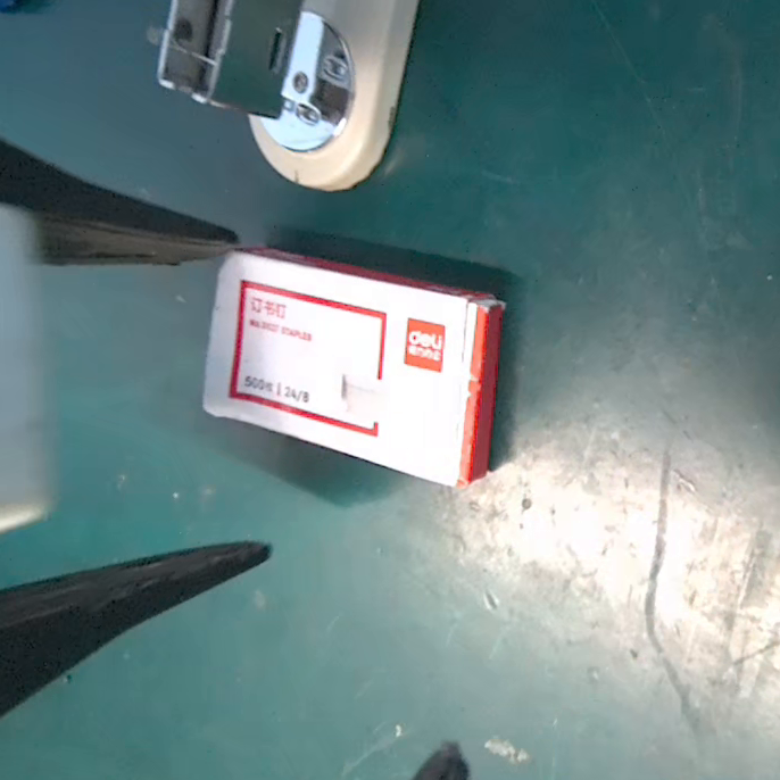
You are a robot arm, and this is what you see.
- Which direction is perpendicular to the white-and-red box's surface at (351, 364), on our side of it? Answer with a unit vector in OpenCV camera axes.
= [-0.54, 0.13, -0.83]
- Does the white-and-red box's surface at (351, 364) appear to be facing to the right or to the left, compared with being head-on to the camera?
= to the left
